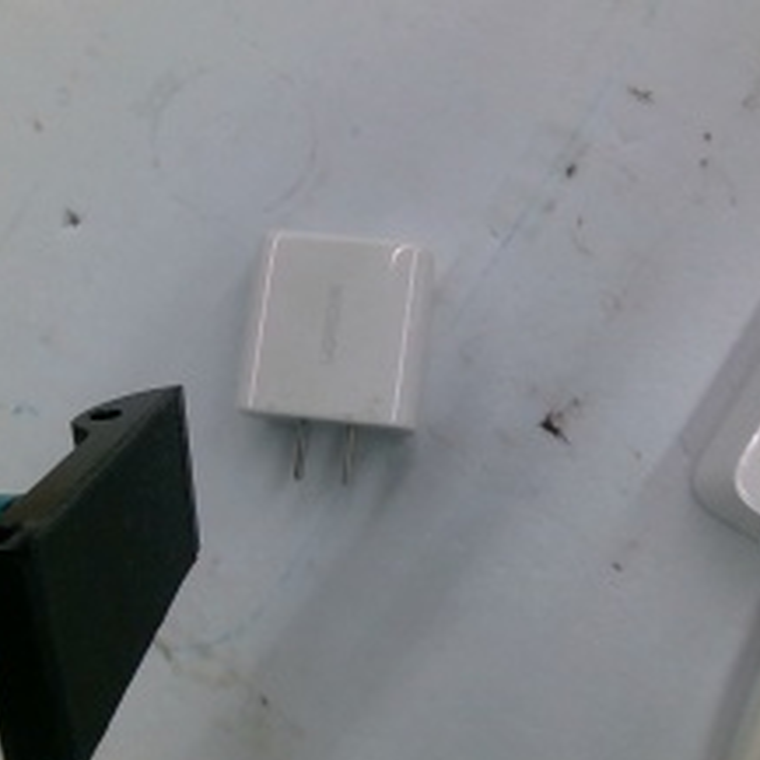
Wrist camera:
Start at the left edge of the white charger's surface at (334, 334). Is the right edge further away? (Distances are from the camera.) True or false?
False.
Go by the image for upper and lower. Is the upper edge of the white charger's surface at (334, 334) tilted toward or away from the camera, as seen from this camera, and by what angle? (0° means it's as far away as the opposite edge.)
Away from the camera by 14 deg.
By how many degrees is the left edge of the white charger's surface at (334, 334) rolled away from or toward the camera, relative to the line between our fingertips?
Away from the camera by 2 deg.
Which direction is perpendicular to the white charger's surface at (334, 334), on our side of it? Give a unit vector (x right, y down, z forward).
[-0.09, -0.19, -0.98]
